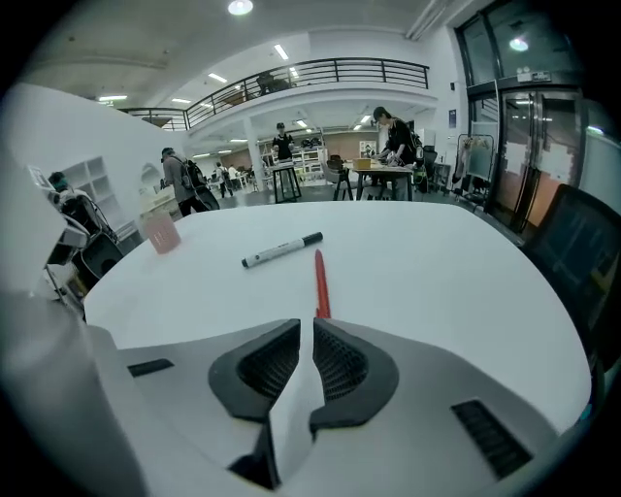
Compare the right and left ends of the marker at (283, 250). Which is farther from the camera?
Right
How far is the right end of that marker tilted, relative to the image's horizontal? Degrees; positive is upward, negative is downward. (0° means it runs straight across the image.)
20
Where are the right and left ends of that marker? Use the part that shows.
(322, 235) and (242, 264)
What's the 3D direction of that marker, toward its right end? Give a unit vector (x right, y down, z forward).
x=0.88, y=-0.33, z=0.33
